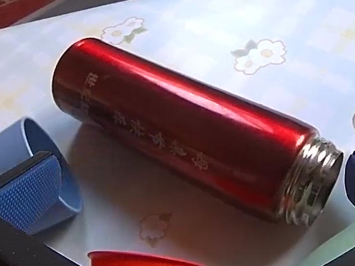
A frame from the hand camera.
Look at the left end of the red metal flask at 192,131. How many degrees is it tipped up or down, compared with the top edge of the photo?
27 deg up.
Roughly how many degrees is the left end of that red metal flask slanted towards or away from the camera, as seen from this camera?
30 deg away.
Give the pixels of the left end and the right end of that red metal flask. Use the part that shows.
59,59 and 329,197
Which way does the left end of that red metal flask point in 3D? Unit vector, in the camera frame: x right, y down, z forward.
x=-0.78, y=-0.41, z=0.47
